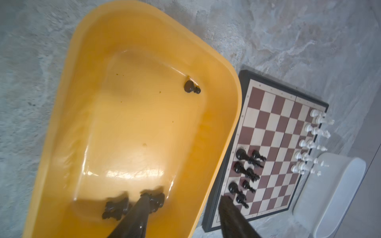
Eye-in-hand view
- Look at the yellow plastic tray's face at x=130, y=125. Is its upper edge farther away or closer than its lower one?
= Closer
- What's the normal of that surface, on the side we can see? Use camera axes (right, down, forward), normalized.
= [0.44, 0.21, -0.87]
